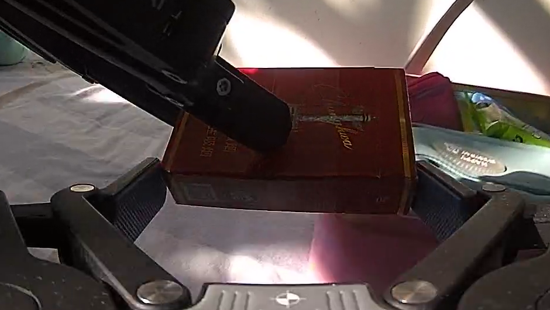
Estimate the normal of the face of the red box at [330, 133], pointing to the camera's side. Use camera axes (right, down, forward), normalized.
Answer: x=-0.05, y=-0.61, z=-0.79
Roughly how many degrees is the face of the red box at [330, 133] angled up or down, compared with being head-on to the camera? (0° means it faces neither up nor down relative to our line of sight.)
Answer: 40 degrees up
